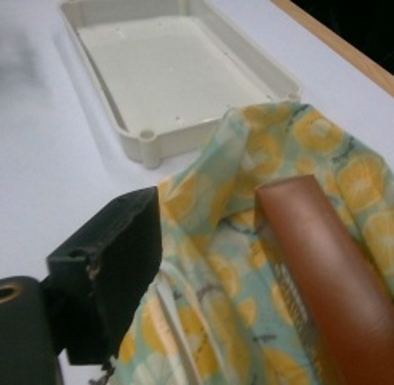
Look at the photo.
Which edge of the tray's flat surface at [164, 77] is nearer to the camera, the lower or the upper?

lower

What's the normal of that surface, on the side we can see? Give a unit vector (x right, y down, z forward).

(-0.02, -0.65, -0.76)

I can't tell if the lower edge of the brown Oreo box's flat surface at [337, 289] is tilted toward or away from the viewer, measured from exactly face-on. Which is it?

toward

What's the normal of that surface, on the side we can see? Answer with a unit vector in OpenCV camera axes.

(-0.08, -0.64, -0.77)

